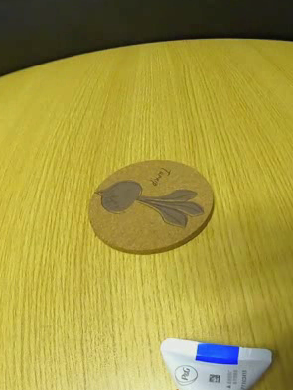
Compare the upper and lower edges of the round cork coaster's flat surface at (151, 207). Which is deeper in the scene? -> Upper
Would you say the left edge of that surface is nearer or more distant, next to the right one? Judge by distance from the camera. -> More distant
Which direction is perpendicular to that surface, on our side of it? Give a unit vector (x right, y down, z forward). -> [-0.18, -0.67, -0.72]
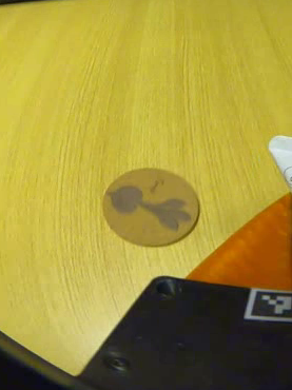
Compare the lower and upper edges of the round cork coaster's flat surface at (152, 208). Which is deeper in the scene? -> Upper
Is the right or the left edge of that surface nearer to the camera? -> Right
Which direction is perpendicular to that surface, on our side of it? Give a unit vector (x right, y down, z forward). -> [-0.26, -0.43, -0.86]
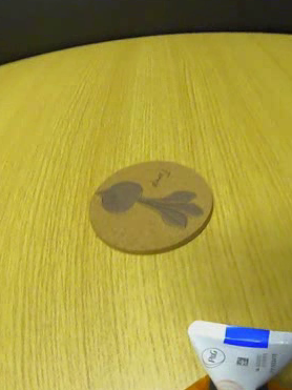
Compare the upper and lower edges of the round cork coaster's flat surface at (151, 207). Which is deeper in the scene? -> Upper
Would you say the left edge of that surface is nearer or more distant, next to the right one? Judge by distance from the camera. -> More distant
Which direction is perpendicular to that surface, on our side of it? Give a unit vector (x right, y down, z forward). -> [-0.18, -0.68, -0.71]
